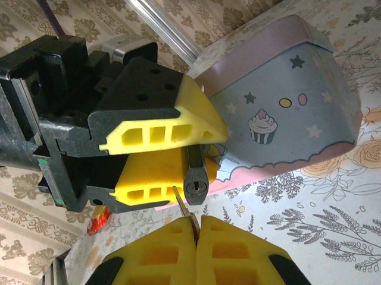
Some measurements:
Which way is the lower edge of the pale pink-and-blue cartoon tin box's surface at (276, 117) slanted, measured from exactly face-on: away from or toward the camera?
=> away
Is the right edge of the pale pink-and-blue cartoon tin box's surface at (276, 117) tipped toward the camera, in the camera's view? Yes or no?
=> yes
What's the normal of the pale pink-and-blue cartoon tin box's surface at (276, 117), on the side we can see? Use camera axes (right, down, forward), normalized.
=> [-0.47, 0.34, -0.81]
